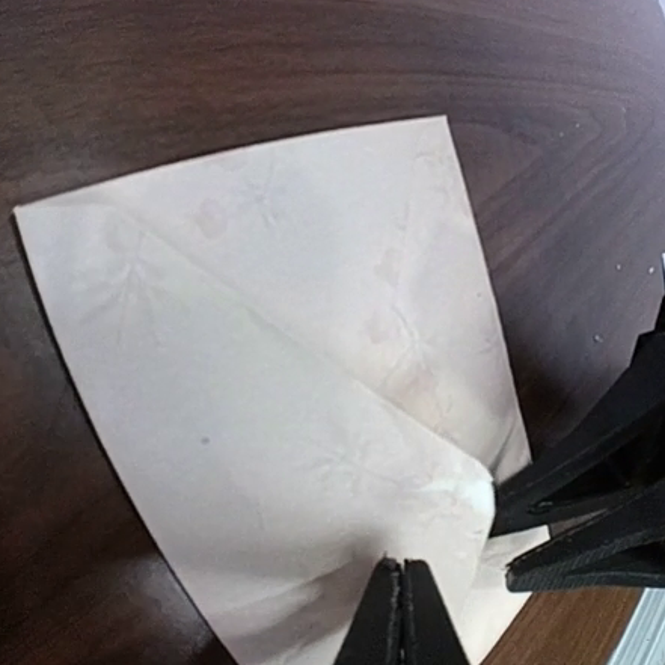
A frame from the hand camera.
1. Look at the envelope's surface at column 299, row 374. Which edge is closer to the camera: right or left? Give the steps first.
Normal (right, down, forward): [0.61, -0.03, -0.79]
Result: left
